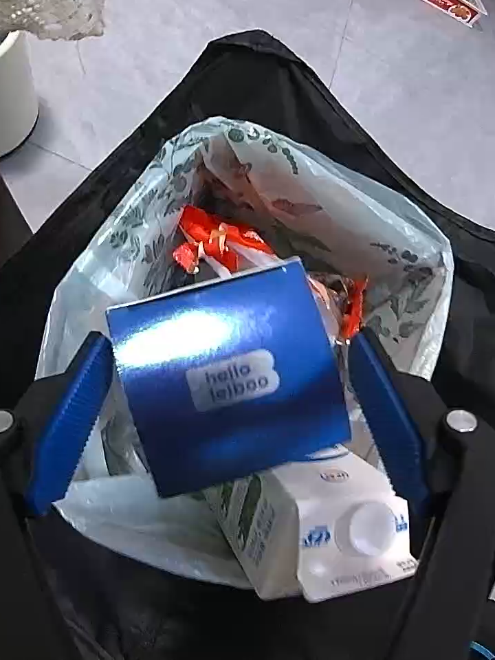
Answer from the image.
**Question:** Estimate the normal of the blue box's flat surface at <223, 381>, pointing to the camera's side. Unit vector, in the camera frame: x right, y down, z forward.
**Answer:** x=0.17, y=-0.04, z=-0.99

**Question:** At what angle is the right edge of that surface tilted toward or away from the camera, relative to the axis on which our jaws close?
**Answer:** 6 degrees away from the camera

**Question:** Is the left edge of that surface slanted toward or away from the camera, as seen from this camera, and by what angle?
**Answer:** 6 degrees toward the camera

